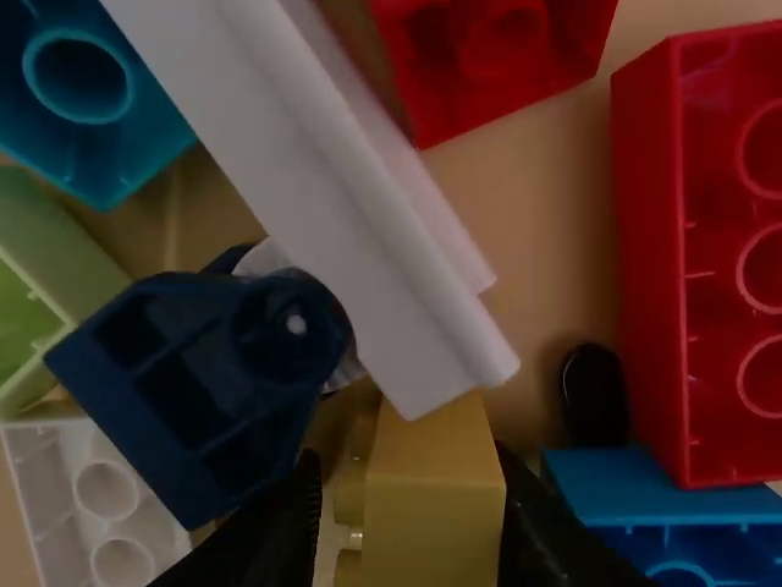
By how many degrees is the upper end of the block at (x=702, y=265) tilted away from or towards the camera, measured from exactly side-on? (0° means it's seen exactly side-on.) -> Towards by 12°.
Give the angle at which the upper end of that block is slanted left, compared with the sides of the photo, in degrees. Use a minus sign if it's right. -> 0
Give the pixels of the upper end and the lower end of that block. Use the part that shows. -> (x=700, y=30) and (x=702, y=490)
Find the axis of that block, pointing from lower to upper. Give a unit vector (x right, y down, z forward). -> x=-0.13, y=-0.97, z=-0.19
